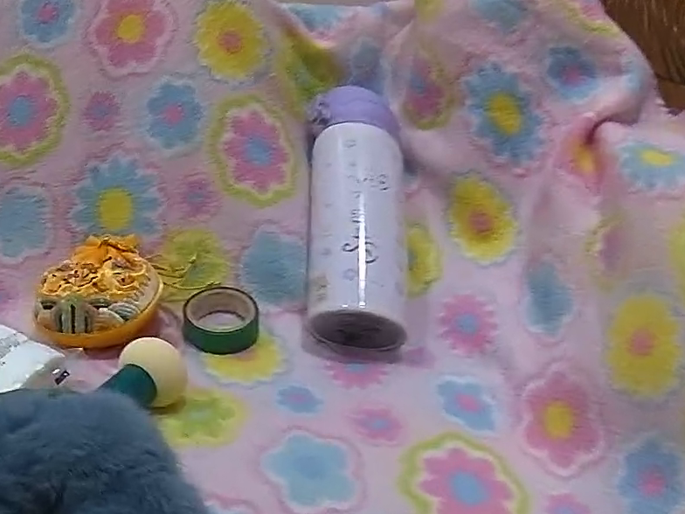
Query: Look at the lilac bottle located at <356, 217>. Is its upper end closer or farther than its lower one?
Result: farther
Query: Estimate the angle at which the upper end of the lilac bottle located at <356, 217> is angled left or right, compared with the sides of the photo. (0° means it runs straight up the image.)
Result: right by 1°
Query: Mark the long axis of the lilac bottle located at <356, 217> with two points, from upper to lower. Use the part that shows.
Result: <356, 86> and <350, 349>
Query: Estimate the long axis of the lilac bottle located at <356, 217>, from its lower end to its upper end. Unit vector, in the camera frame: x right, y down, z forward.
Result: [0.08, -0.86, 0.50]
